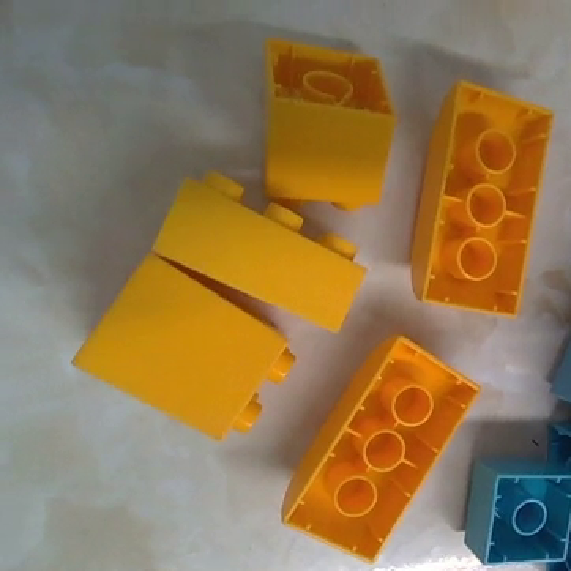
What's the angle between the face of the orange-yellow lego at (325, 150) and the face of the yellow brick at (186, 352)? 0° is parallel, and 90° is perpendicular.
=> 40 degrees
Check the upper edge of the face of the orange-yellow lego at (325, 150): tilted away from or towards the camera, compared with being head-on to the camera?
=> towards
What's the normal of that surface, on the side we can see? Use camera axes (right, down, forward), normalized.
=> (0.05, 0.66, -0.75)
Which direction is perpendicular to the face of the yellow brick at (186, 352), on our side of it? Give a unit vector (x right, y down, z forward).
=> (0.09, 0.02, -1.00)
